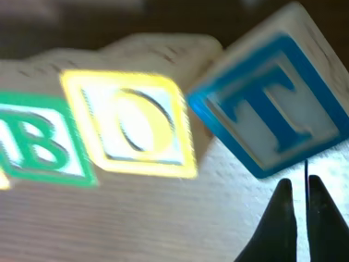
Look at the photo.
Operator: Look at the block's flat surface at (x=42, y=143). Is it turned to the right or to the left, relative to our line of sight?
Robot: Left
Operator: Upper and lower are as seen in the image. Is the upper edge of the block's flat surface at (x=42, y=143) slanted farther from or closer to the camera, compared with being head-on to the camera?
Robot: Closer
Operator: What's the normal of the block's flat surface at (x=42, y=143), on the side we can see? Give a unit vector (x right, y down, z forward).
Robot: (-0.43, 0.51, -0.75)
